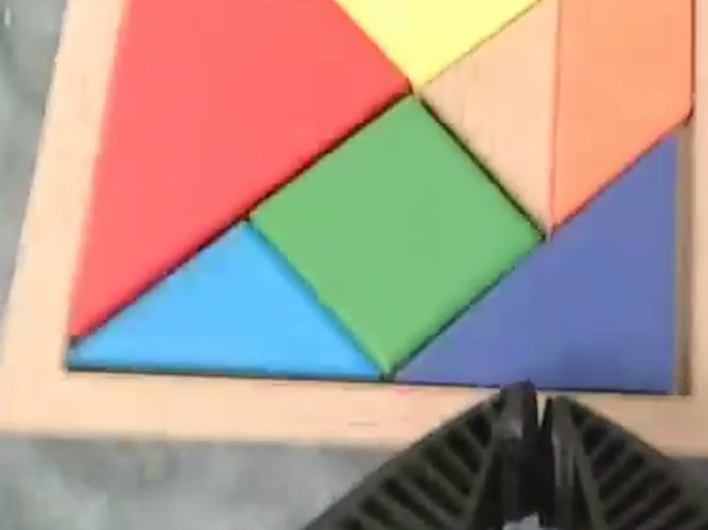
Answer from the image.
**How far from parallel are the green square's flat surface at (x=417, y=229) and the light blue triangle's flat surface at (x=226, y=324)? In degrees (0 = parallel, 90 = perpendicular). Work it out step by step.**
Normal (right, down, forward): [-0.08, -0.22, -0.97]
Other normal: [-0.10, -0.21, -0.97]
Result: 1°

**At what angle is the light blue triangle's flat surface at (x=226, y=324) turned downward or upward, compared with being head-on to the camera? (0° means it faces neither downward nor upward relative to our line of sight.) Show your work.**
Normal (right, down, forward): [-0.10, -0.21, -0.97]
Result: up by 9°

